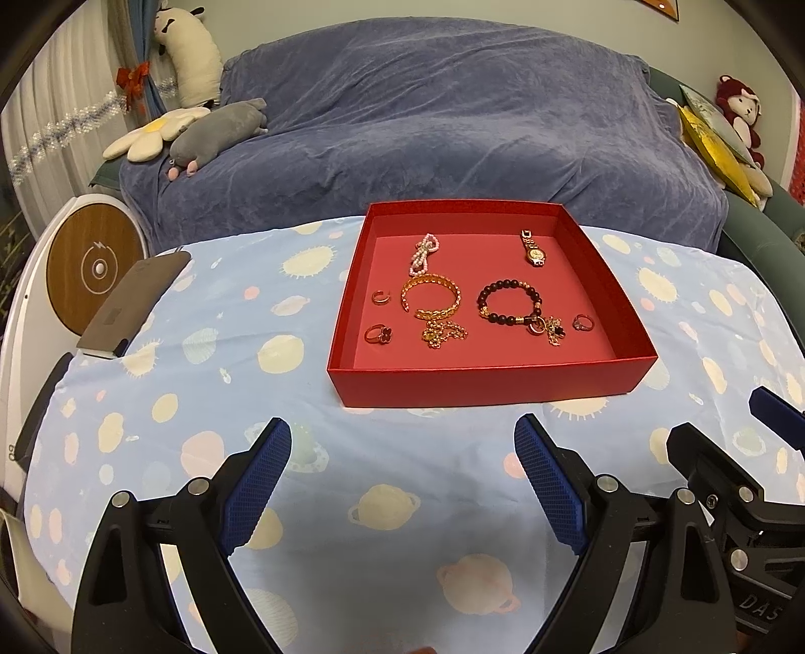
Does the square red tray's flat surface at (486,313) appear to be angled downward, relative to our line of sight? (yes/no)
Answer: no
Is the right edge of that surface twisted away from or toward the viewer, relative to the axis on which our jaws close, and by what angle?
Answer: 5 degrees toward
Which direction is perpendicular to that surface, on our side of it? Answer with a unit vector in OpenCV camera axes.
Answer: [-0.08, -0.66, -0.75]
